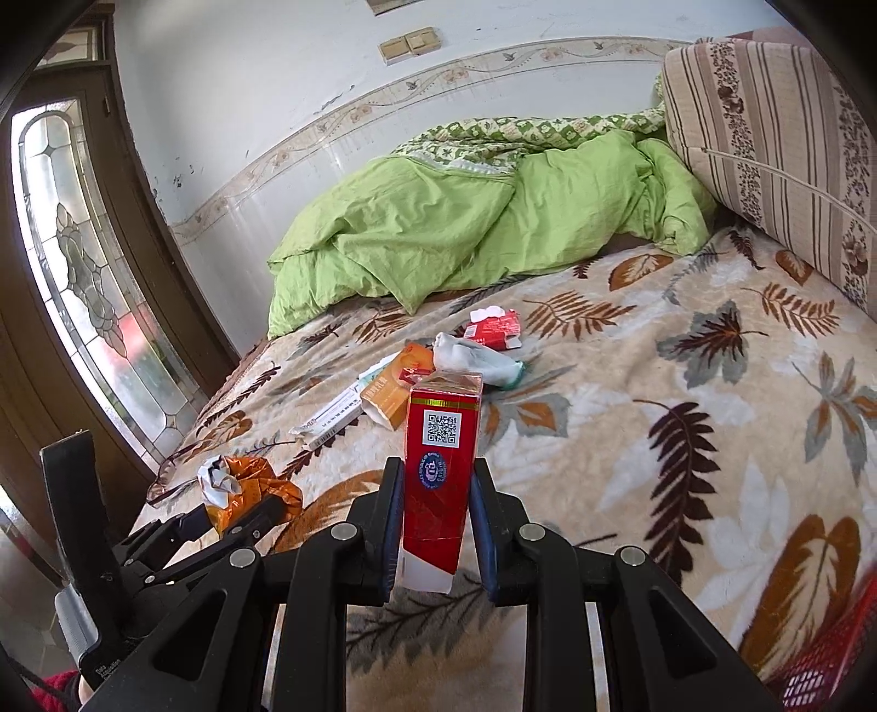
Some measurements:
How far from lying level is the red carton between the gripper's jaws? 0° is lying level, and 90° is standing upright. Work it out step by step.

Ends: upper x=446, y=371; lower x=428, y=591
Axis, lower to upper (right, down, forward): (0.07, -1.00, -0.03)
Up: (-0.33, -0.82, -0.47)
Result: 54 deg

